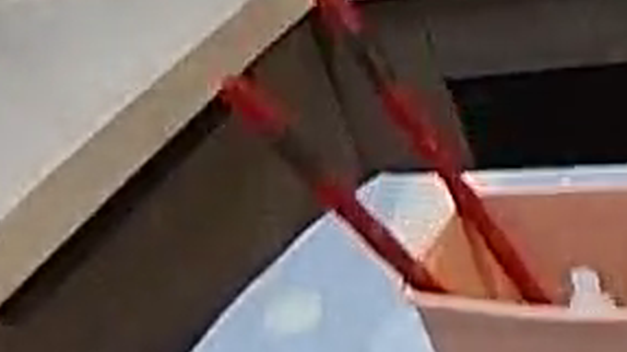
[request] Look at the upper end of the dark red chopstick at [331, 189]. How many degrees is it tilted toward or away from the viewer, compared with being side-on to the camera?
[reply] 20° toward the viewer
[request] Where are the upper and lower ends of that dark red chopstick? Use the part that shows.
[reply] [227, 76] and [439, 299]
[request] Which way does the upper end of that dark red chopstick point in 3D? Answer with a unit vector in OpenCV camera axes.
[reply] x=-0.66, y=-0.68, z=-0.33
